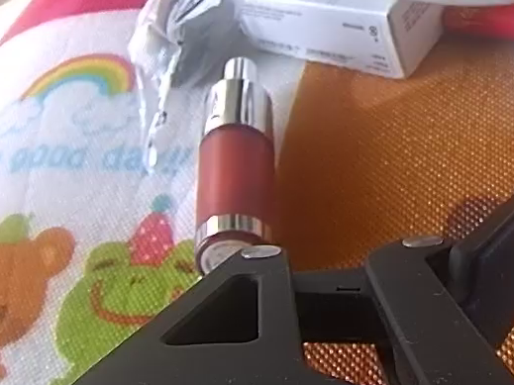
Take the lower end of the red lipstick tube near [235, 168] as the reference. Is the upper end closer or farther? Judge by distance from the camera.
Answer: Farther.
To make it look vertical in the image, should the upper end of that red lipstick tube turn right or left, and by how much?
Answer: Turn it 3° left.
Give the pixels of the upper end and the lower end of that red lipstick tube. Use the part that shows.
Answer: [244, 58] and [233, 278]
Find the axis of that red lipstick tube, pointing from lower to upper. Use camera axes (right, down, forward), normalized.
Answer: (0.03, -0.73, 0.68)
